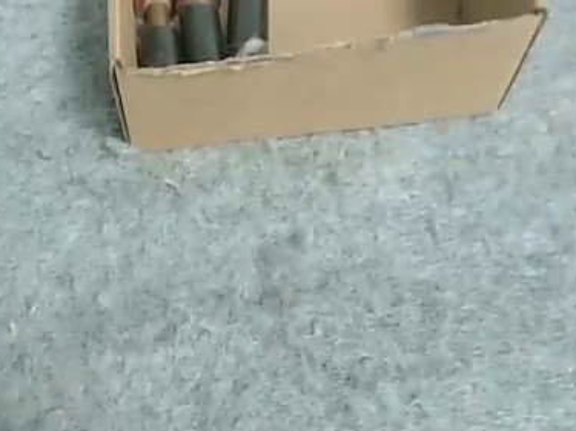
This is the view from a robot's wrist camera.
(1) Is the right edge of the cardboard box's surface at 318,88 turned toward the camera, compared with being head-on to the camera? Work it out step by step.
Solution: Normal (right, down, forward): [0.14, 0.78, -0.61]
Result: no
